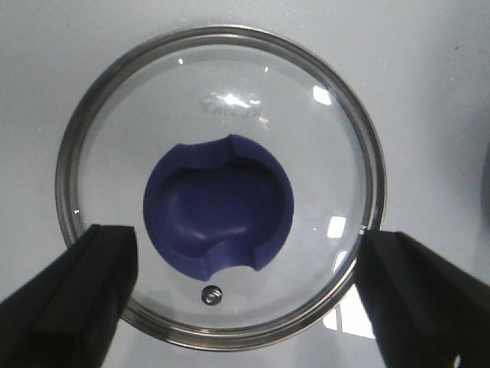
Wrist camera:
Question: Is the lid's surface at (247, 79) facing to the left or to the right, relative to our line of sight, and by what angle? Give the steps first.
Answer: Normal (right, down, forward): (0.01, 0.10, -1.00)
Result: 1° right

